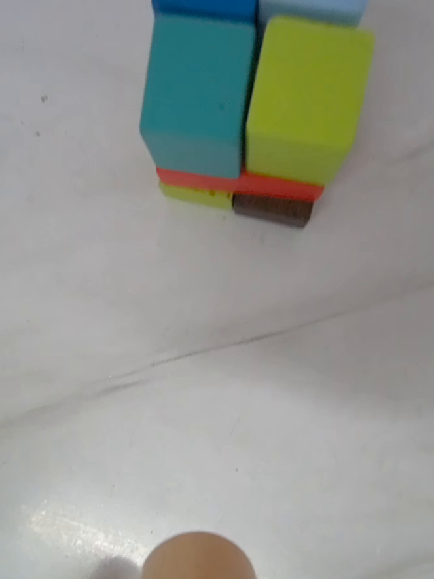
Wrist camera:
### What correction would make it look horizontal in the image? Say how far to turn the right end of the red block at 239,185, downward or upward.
turn it 5 degrees upward

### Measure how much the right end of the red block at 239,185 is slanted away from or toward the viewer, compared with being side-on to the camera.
3 degrees toward the viewer

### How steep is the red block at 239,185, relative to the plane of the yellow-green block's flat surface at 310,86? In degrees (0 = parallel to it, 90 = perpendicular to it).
0 degrees

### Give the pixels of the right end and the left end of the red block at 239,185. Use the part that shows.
323,192 and 156,177

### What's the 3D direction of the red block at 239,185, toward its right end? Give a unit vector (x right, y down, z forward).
x=0.99, y=0.11, z=-0.08

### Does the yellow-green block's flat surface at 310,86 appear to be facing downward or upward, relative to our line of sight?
upward

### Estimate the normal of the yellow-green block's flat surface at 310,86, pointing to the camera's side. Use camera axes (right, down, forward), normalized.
x=-0.07, y=-0.08, z=-0.99

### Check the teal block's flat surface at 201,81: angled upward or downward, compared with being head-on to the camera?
upward

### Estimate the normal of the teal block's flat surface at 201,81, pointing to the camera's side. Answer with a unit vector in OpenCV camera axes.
x=-0.08, y=-0.08, z=-0.99

